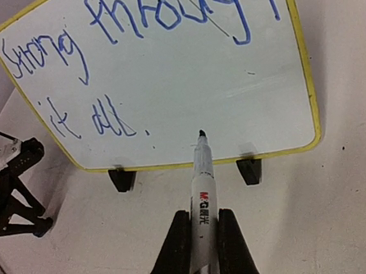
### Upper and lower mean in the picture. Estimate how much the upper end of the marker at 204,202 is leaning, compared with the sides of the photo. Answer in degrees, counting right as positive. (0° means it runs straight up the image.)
-1

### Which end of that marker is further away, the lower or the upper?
upper

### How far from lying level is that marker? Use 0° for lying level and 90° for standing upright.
24 degrees

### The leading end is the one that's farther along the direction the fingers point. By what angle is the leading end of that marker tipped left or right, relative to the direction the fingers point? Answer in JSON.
{"direction": "left", "degrees": 1}

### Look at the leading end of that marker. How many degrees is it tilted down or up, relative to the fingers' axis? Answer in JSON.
{"direction": "down", "degrees": 2}

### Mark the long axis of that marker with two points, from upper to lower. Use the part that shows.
202,130 and 205,273

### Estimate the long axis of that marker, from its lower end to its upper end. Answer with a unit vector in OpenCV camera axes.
[0.05, -0.59, 0.80]

